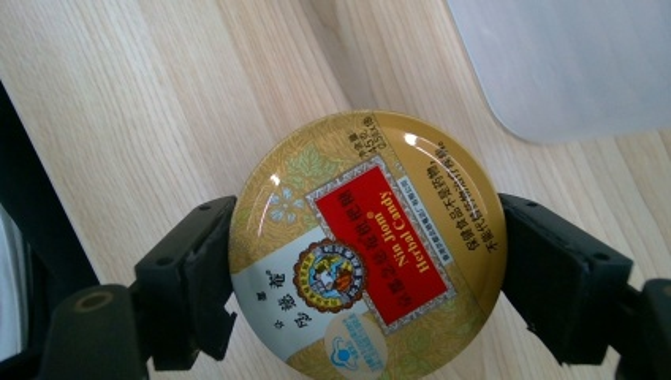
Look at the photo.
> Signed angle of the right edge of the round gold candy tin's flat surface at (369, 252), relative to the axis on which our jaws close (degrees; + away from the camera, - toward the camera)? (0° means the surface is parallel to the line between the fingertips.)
2
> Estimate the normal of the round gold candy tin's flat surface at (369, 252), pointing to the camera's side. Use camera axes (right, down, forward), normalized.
[0.04, 0.06, -1.00]
